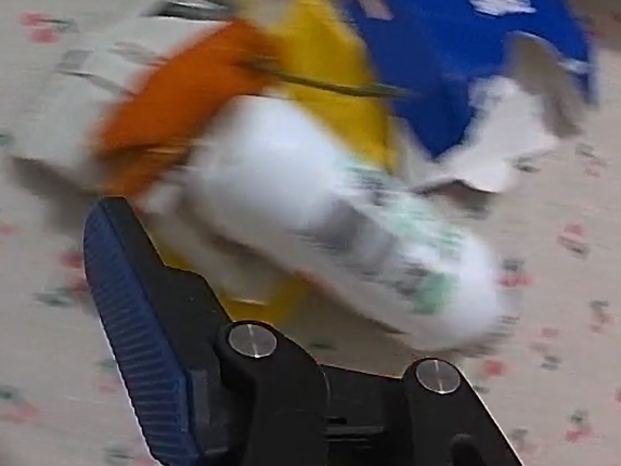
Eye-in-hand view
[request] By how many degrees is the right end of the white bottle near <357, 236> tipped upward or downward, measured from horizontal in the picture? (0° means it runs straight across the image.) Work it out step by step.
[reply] Ends: right <504, 335>; left <202, 137>
Result: Downward by 33 degrees.
